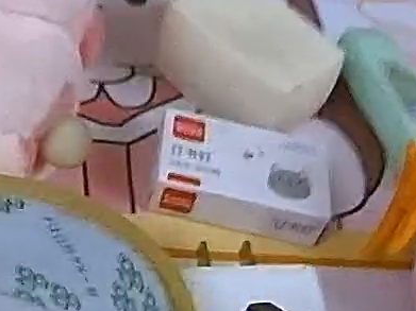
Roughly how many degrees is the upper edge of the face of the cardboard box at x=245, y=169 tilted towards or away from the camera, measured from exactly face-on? 40° away
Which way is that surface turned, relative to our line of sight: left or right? right
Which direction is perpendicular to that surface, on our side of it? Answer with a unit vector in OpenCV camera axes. x=0.27, y=-0.63, z=-0.73
